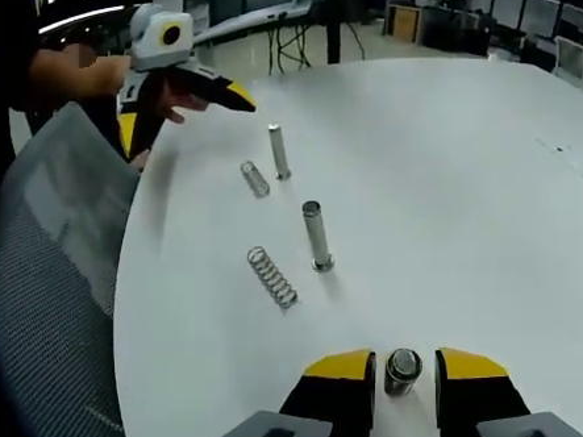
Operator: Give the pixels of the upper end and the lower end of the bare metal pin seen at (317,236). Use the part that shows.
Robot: (309,200) and (325,271)
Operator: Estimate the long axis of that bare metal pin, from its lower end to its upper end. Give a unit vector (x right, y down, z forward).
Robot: [-0.21, -0.70, -0.68]
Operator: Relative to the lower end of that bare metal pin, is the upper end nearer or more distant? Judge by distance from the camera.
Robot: nearer
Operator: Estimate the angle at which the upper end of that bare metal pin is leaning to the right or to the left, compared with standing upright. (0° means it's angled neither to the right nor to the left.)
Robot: 1 degree left
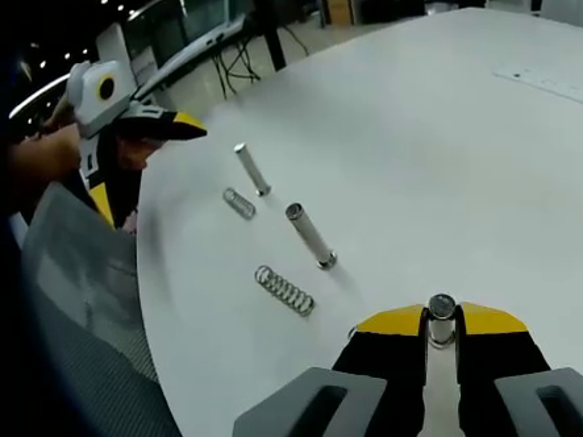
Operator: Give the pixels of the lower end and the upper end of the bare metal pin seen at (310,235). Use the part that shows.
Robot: (332,266) and (290,204)
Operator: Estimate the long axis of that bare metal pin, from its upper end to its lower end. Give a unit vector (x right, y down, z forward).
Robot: [0.44, 0.63, 0.64]
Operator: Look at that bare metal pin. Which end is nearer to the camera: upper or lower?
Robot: upper
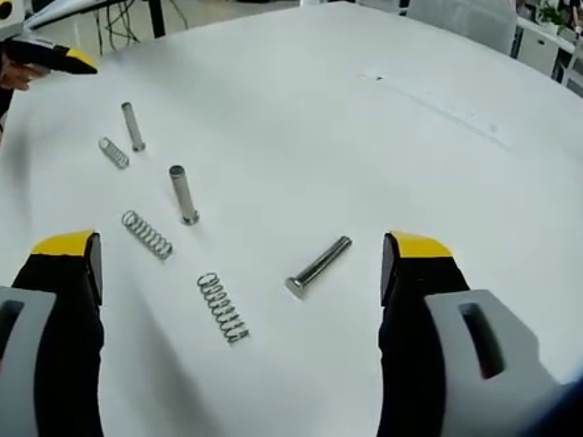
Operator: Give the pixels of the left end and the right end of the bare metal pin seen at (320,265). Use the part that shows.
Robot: (290,290) and (347,237)
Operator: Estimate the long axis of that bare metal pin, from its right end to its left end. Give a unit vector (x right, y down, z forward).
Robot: [-0.70, 0.55, -0.46]
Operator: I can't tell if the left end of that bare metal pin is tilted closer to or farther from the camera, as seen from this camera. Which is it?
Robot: closer
